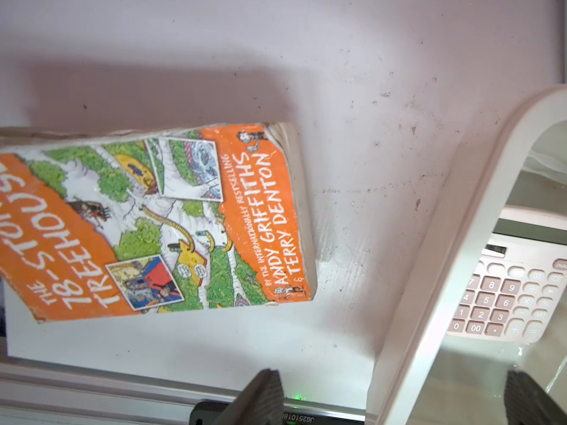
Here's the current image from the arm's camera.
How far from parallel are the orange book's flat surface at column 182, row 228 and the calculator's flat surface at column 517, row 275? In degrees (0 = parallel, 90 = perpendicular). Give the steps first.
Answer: Normal (right, down, forward): x=-0.22, y=0.39, z=-0.90
Other normal: x=-0.32, y=0.39, z=-0.86
Result: 6 degrees
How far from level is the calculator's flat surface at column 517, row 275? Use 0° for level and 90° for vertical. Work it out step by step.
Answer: Normal (right, down, forward): x=-0.32, y=0.39, z=-0.86
Up: x=-0.27, y=0.25, z=-0.93
Result: 9 degrees
